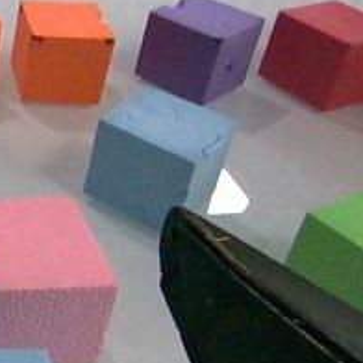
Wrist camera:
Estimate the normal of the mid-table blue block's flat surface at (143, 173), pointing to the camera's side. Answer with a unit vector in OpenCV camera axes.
[-0.43, 0.44, -0.78]
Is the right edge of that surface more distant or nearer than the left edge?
nearer
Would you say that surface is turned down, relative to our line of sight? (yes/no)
yes
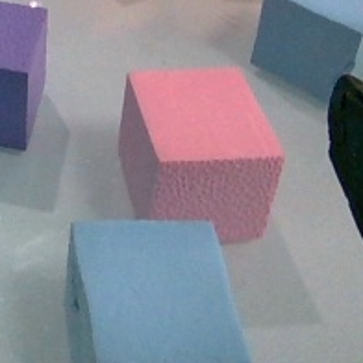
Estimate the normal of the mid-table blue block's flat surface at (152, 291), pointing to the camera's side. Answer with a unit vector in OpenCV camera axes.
[0.16, -0.63, -0.76]
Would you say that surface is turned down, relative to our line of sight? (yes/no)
no
